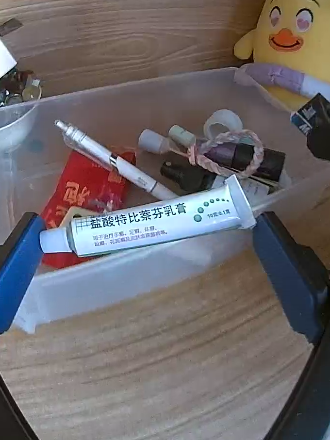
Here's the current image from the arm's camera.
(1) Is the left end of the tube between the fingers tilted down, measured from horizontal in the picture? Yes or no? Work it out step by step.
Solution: Ends: left [40, 243]; right [251, 201]
Result: Yes.
